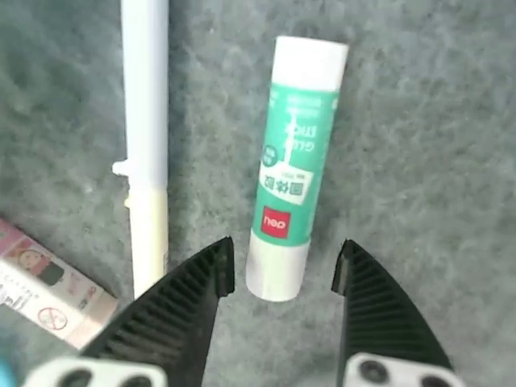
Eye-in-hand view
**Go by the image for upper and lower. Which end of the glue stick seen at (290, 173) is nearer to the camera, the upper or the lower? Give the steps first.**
Ends: lower (269, 301); upper (313, 39)
Axis, upper to lower (right, down, forward): x=-0.13, y=0.93, z=0.34
Result: upper

